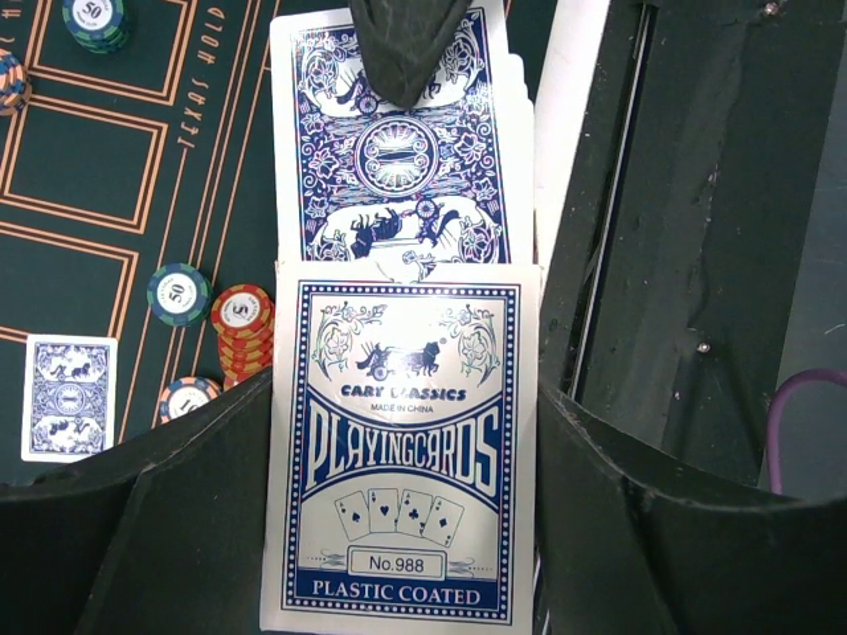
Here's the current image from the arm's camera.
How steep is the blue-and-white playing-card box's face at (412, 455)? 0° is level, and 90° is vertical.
8°.
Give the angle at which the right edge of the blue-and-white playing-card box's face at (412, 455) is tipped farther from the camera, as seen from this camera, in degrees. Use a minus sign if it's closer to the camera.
-5
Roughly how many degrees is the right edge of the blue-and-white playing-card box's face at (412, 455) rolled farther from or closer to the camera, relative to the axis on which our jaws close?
4° closer.
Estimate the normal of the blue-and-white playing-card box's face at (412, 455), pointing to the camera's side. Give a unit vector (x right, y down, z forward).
x=-0.07, y=-0.13, z=-0.99
